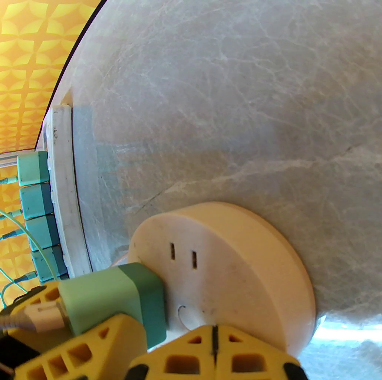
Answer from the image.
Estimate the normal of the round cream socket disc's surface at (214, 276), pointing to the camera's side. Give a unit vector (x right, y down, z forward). [-0.69, 0.08, -0.72]
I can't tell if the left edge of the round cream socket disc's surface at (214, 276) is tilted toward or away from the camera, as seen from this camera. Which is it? away from the camera
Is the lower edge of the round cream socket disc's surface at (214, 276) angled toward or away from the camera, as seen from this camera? away from the camera
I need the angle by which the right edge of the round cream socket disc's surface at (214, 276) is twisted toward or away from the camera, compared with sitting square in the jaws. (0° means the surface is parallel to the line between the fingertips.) 39° toward the camera
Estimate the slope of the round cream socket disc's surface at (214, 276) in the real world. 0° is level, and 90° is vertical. 5°
